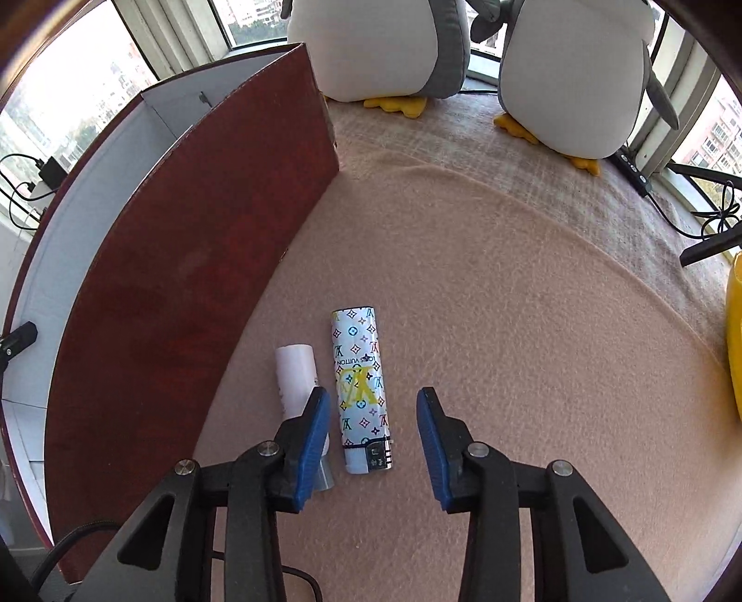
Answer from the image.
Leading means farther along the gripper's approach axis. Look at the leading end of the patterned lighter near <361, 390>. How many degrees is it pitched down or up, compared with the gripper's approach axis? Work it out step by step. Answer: Ends: upper <352, 307>; lower <370, 473>
Axis, lower to upper (right, down, forward): [-0.11, -0.93, 0.35]
Fingers: [0.00, -0.19, 0.98]
Result: up by 58°
